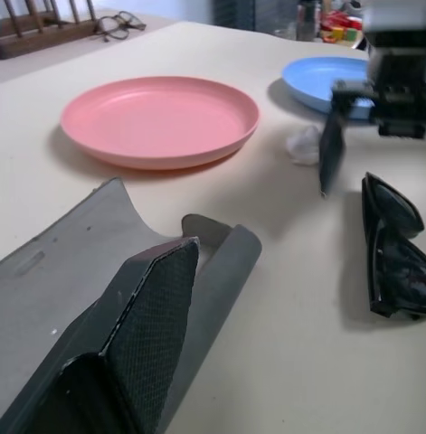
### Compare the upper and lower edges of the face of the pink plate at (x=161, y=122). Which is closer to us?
Lower.

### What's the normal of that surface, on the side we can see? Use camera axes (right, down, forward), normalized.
(-0.03, -0.75, -0.66)

